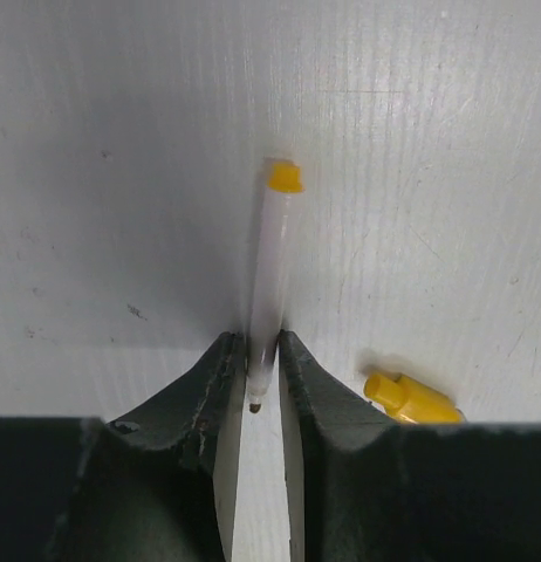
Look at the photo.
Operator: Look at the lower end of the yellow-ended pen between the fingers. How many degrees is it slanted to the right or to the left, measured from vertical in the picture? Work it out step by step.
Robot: Ends: lower (255,412); upper (283,160)
Result: To the left by 6°
